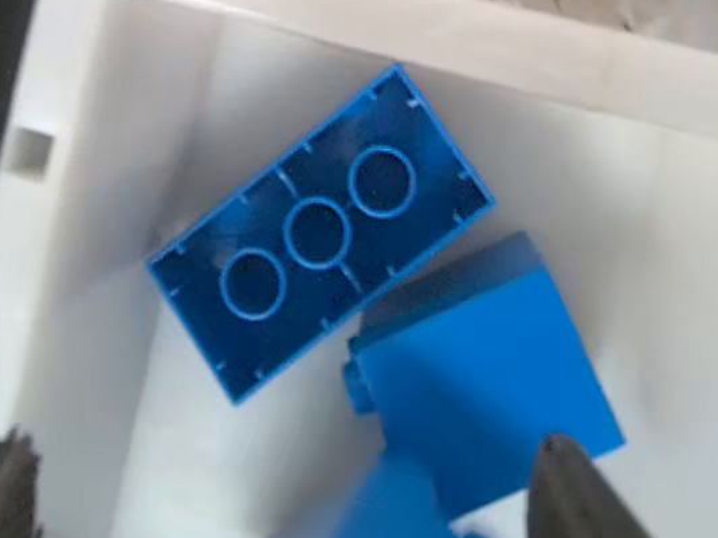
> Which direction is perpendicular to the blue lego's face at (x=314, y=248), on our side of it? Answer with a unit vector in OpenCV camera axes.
x=-0.04, y=0.17, z=-0.99
